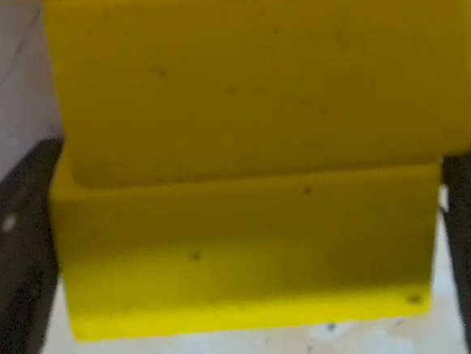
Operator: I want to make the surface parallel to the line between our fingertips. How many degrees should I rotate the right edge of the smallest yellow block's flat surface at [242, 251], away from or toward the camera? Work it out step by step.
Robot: Normal (right, down, forward): x=0.02, y=0.72, z=-0.69
Line between the fingertips: x=1.00, y=0.00, z=-0.03
Result: turn it toward the camera by 2 degrees
